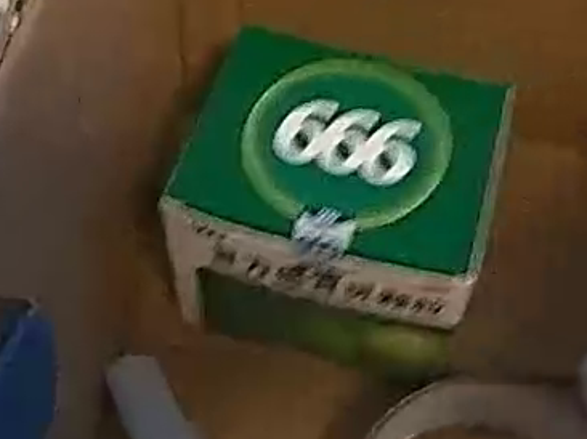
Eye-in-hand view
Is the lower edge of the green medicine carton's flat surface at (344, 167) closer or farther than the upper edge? Closer.
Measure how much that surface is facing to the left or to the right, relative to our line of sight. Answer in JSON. {"direction": "right", "degrees": 4}
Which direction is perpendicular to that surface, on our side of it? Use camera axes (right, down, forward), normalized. [0.01, -0.51, -0.86]
